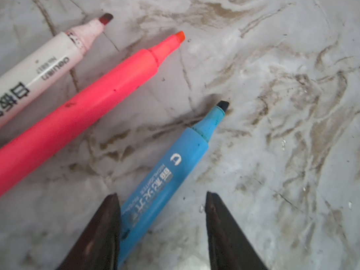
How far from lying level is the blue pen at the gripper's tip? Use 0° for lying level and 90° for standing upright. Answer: 5°
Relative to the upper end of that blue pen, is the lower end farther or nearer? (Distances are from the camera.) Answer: Nearer
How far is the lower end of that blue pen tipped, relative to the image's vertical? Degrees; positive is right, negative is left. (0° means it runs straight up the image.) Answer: -38
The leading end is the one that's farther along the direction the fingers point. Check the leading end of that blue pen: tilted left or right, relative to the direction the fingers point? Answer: Right
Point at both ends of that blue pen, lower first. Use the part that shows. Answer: 108,252 and 226,100
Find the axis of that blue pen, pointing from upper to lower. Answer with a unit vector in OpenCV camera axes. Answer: x=-0.64, y=0.71, z=-0.30
